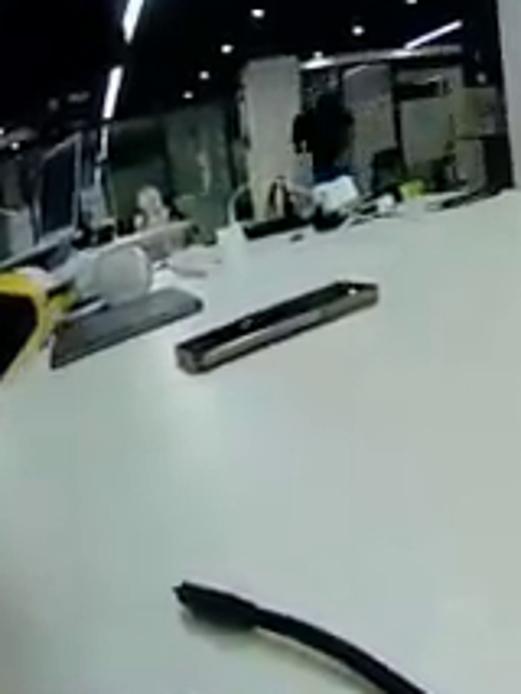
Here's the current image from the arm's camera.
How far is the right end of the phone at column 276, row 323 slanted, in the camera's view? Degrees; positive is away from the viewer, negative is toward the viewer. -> 21
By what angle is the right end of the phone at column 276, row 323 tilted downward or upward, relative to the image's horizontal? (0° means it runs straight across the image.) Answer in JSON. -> {"direction": "up", "degrees": 23}
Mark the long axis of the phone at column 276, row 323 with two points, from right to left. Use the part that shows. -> column 377, row 284 and column 178, row 366
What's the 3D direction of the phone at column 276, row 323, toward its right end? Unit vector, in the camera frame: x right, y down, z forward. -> [0.88, -0.35, 0.32]
